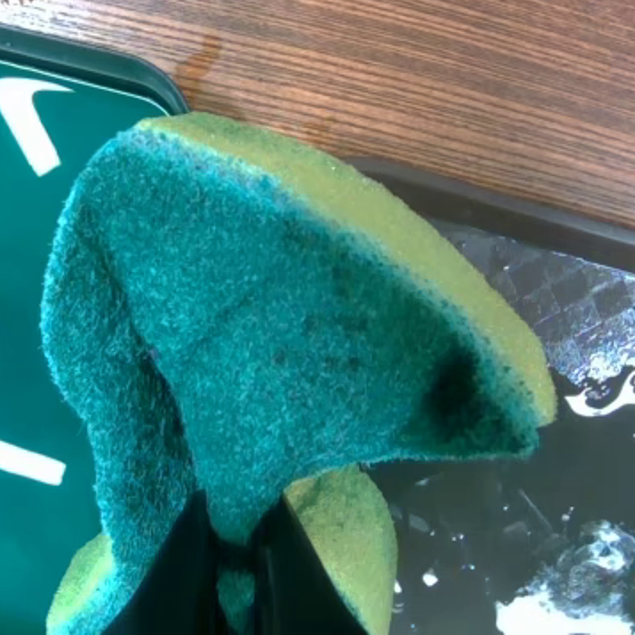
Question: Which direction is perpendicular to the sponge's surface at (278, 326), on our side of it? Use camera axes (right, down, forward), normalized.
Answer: (-0.12, 0.27, -0.96)

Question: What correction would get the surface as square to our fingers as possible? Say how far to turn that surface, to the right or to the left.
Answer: turn it right by 14 degrees

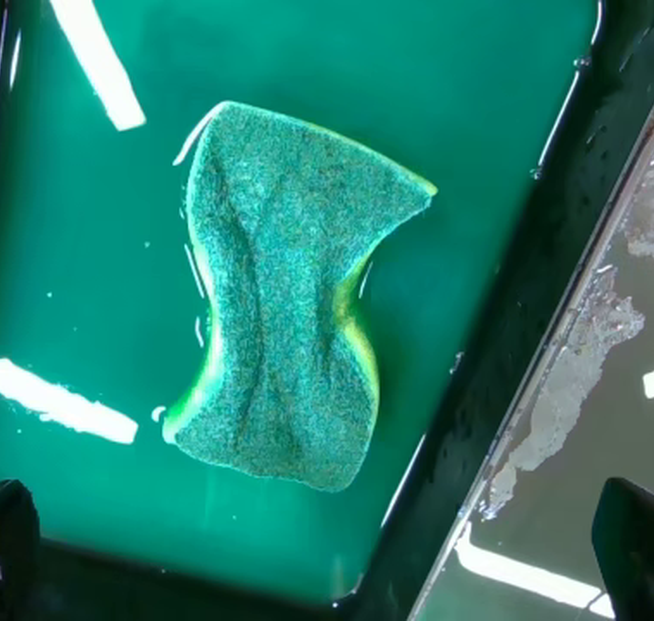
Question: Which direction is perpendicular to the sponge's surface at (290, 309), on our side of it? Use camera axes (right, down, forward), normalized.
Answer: (0.02, 0.30, -0.95)

